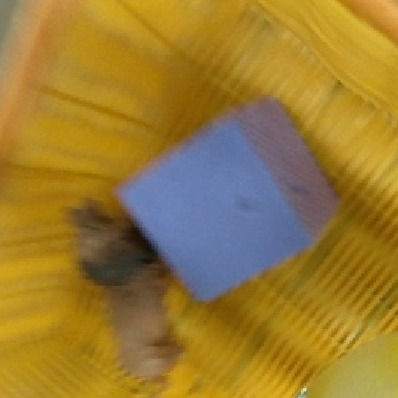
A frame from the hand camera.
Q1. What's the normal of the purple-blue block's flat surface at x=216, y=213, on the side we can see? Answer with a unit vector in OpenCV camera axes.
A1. (-0.40, 0.24, -0.89)

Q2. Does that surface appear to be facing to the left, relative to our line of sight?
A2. Yep.

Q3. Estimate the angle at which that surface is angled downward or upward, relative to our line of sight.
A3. 16 degrees down.

